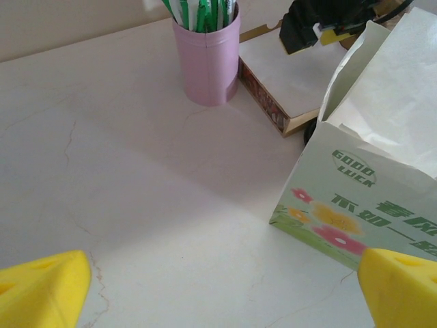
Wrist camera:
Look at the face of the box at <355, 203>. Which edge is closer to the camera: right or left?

right

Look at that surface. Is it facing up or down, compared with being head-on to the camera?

down

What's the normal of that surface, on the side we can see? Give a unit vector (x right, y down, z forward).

(-0.56, 0.76, -0.33)

